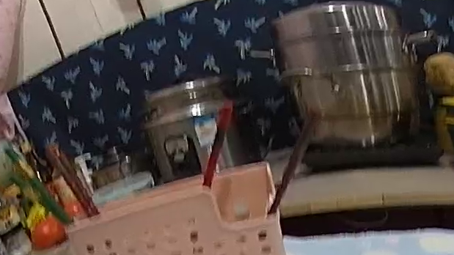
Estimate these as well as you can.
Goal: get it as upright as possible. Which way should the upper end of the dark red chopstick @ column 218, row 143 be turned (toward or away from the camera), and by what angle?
Turn it away from the camera by 8°

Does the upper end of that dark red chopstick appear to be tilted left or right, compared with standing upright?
Right

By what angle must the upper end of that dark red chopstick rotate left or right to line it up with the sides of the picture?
Turn it left by 16°

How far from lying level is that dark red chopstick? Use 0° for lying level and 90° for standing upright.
61°

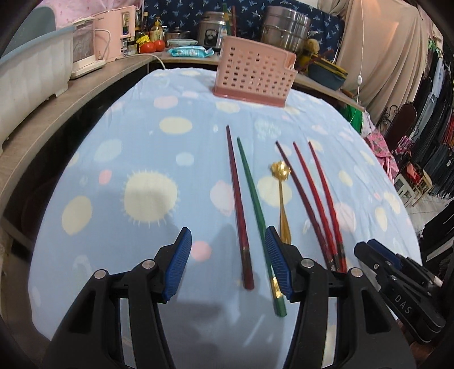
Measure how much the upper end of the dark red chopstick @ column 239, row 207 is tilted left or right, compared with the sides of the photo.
Left by 8°

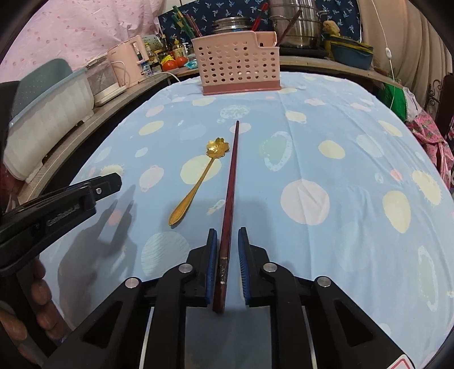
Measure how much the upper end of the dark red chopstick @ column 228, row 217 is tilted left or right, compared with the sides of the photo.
Right by 6°

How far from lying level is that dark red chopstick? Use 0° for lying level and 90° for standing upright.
2°

